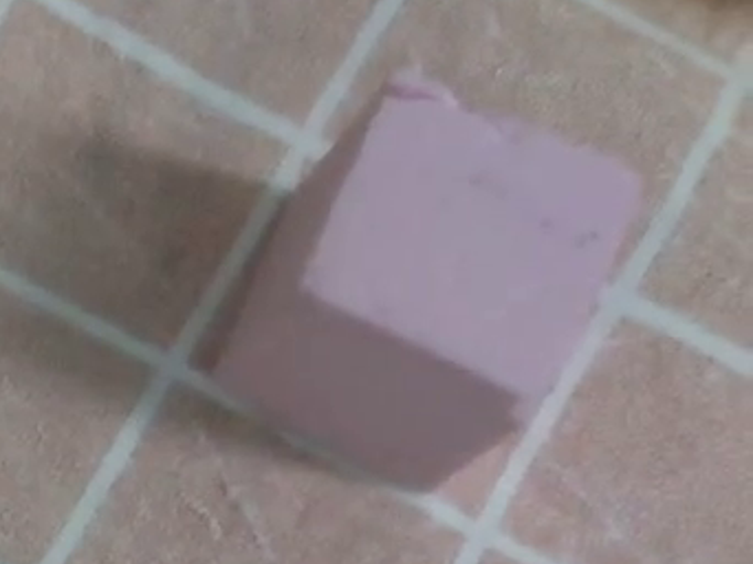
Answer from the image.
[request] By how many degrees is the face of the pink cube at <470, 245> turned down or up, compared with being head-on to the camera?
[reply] up by 27 degrees
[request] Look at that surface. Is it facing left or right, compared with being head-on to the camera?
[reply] right
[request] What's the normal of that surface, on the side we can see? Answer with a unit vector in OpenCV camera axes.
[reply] (0.36, -0.40, -0.84)
